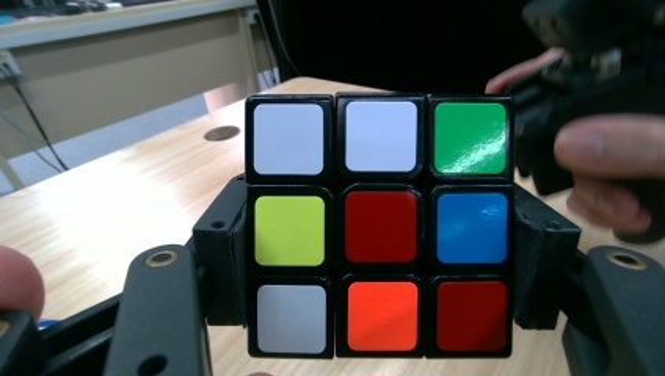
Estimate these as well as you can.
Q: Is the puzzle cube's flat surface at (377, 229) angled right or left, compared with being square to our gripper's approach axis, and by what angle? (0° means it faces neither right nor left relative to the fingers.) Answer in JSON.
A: {"direction": "left", "degrees": 3}
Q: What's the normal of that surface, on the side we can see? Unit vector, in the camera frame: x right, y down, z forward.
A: (-0.05, 0.05, -1.00)
